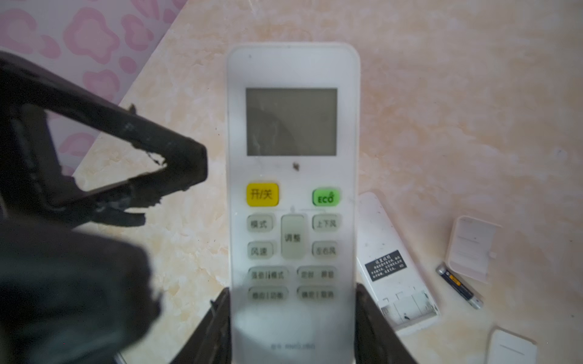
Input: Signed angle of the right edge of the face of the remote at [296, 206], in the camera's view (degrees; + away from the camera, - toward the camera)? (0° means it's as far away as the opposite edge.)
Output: 2
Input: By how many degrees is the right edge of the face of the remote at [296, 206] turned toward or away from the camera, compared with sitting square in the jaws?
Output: Toward by 1°
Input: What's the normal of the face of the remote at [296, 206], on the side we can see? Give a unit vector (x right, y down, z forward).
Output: [0.01, 0.05, -1.00]
